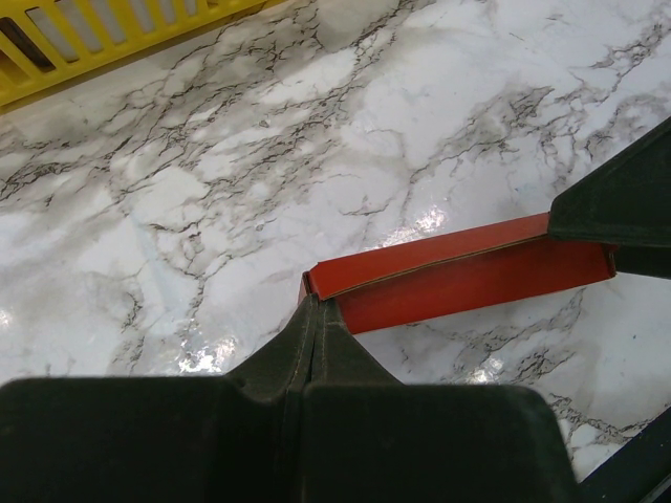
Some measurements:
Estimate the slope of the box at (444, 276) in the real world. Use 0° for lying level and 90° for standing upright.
1°

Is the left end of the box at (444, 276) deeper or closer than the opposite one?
Closer

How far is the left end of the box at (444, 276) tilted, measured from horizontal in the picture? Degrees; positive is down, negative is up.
10

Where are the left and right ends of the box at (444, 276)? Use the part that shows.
(300, 301) and (614, 246)

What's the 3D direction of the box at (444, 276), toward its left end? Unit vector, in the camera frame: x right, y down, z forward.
(-0.97, 0.15, -0.18)

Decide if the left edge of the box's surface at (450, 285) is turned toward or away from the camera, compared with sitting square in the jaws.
Toward the camera

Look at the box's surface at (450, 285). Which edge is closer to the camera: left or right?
The left edge

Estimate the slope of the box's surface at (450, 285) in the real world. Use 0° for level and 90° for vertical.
21°

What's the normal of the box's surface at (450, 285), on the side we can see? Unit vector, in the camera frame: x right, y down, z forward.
(0.19, 0.07, -0.98)

